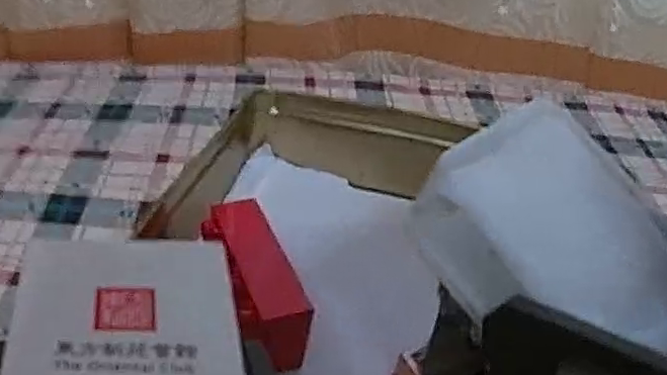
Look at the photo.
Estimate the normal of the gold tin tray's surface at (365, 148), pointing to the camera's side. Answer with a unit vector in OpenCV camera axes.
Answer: [-0.19, 0.42, -0.89]
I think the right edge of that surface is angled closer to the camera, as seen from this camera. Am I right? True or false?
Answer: True.
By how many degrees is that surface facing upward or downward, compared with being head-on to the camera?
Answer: Down by 21°.
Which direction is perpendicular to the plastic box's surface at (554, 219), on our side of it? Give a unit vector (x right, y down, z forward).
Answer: [0.24, -0.61, -0.75]
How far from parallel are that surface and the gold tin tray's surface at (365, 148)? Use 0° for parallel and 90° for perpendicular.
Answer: 68°.
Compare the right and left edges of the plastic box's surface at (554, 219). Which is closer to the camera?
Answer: Left.
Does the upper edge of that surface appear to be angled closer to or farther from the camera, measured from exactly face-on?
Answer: Farther.
